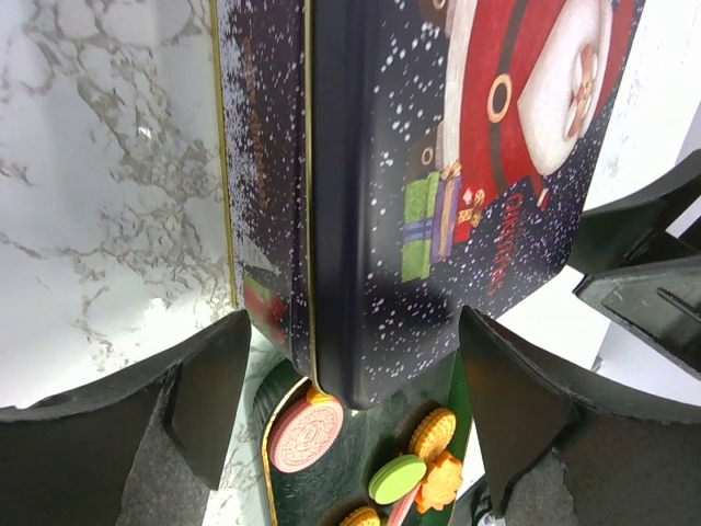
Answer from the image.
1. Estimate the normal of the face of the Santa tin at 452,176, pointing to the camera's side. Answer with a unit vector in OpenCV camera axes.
[0.69, 0.36, -0.62]
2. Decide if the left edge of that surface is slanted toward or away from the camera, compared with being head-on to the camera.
toward
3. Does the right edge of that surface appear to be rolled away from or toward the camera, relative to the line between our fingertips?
away
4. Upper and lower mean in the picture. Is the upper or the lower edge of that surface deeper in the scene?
lower
